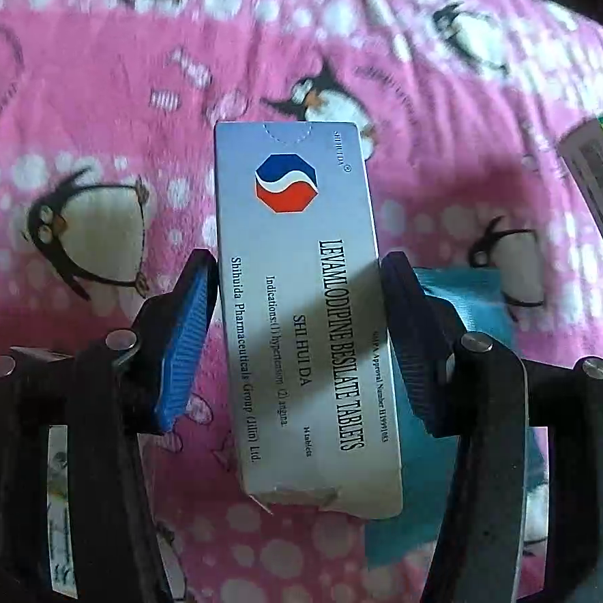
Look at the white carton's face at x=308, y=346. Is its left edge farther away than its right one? nope
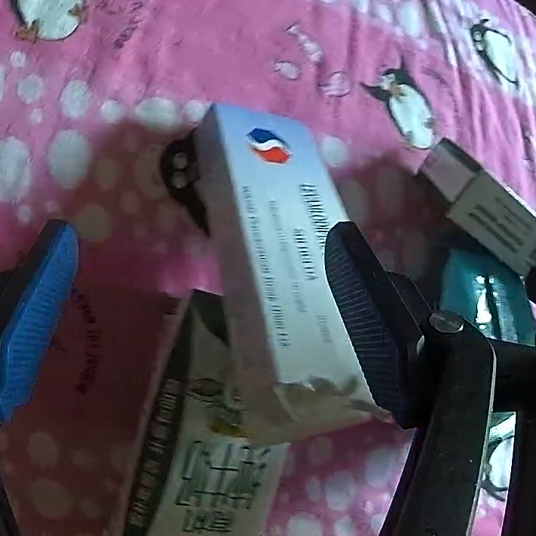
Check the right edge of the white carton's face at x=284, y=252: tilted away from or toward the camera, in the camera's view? away
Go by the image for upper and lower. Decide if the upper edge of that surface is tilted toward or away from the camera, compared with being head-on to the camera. away
